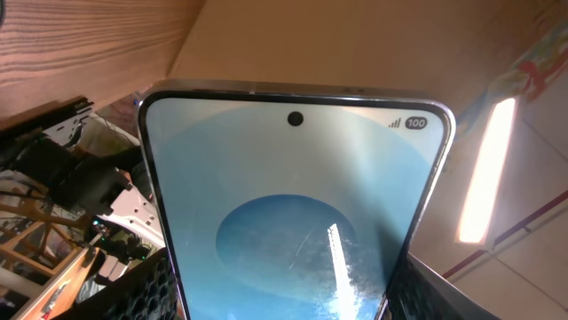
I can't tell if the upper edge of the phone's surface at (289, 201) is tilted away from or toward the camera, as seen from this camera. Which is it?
toward

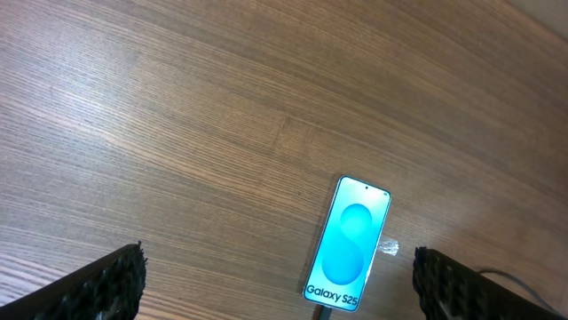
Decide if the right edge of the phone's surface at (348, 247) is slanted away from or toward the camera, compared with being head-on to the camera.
away

